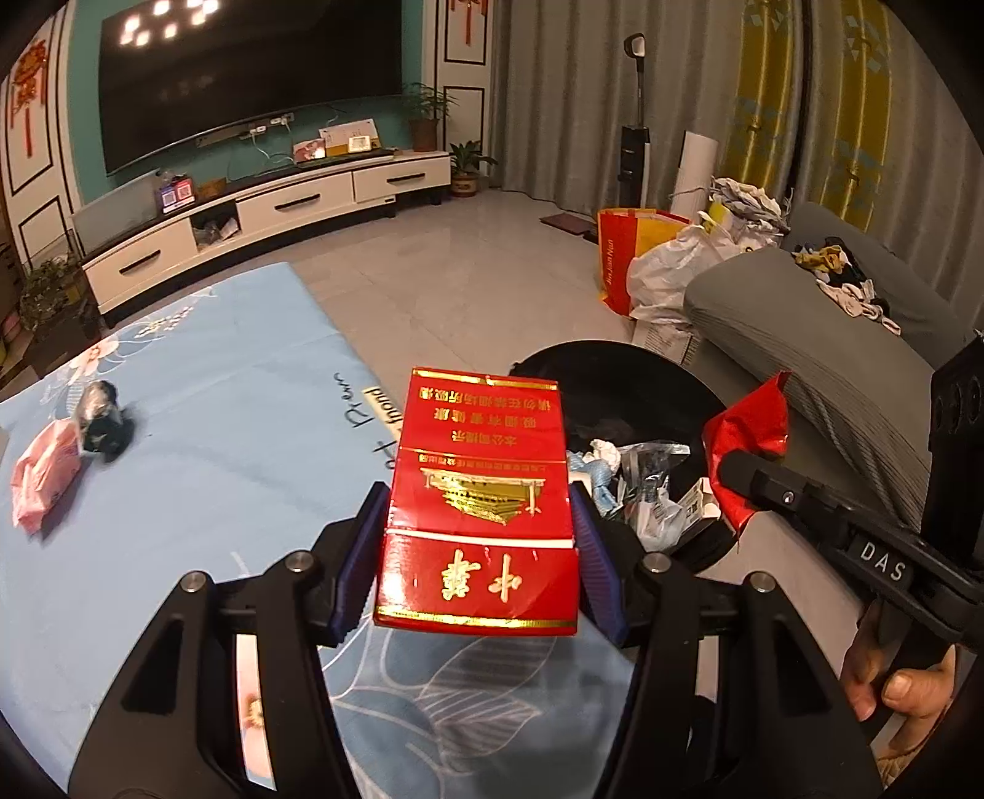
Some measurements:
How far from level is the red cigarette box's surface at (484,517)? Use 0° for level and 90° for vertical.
8 degrees

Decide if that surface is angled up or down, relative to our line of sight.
up

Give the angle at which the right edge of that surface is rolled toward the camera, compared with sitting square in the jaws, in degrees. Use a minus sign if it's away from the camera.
-4

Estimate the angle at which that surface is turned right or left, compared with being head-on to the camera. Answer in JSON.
{"direction": "right", "degrees": 6}

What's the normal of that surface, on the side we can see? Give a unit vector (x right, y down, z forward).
(0.12, -0.62, -0.78)

